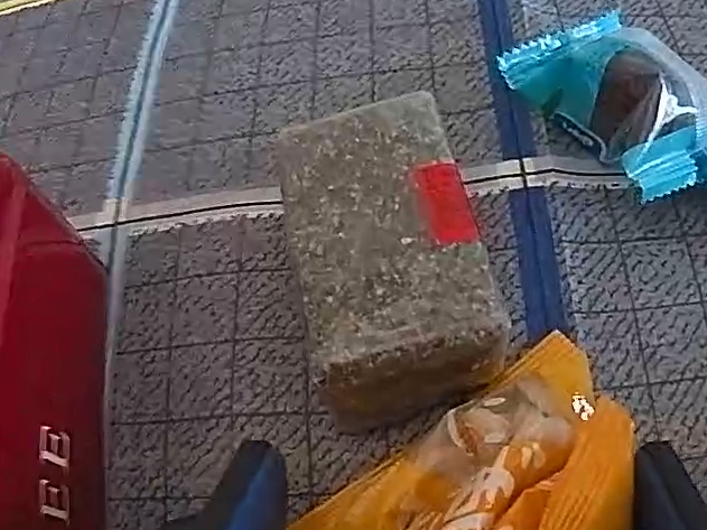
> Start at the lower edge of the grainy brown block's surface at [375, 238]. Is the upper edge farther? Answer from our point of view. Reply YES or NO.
YES
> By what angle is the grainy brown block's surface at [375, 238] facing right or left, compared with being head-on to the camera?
left by 8 degrees
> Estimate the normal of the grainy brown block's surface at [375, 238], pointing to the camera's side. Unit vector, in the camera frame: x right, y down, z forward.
x=-0.15, y=-0.47, z=-0.87
